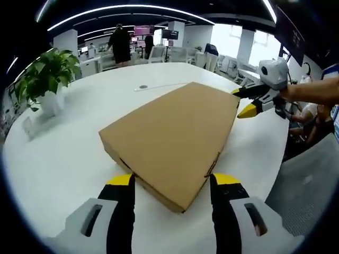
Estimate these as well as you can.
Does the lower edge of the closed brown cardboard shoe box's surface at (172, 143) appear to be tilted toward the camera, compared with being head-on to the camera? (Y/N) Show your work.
Normal (right, down, forward): (0.01, -0.75, -0.67)
Result: Y
